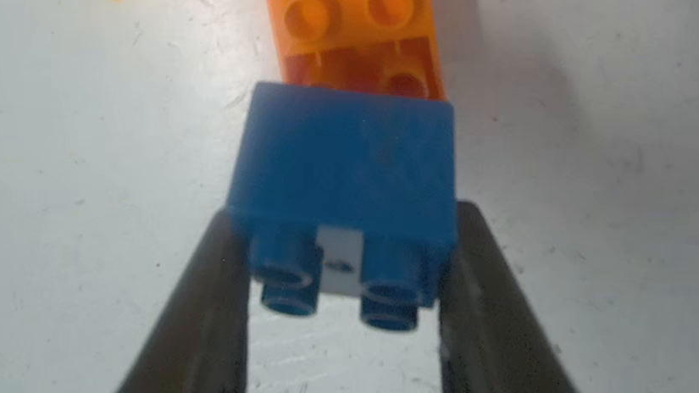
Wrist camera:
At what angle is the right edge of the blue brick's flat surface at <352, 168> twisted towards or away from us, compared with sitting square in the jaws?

towards us by 4 degrees

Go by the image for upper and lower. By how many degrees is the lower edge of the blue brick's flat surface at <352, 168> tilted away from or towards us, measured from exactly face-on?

towards us by 15 degrees

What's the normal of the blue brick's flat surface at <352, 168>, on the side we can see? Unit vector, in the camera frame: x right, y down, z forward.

x=0.02, y=-0.22, z=-0.97

